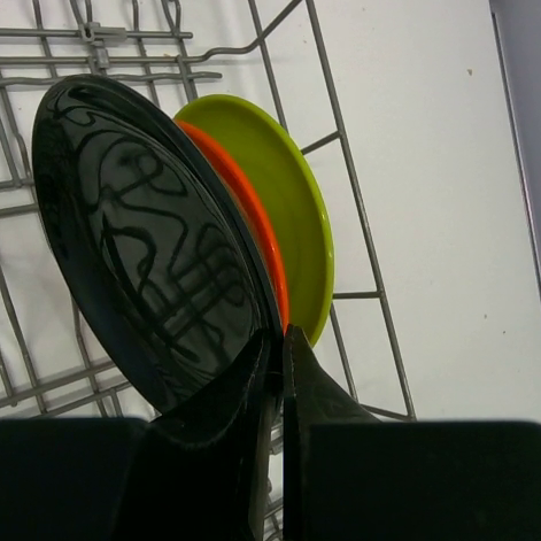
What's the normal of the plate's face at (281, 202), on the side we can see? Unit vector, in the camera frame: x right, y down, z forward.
(-0.66, 0.16, -0.74)
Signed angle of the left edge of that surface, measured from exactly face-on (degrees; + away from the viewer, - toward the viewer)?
40
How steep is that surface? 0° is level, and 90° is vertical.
72 degrees.
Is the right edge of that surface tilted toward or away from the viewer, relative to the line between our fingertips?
Toward.
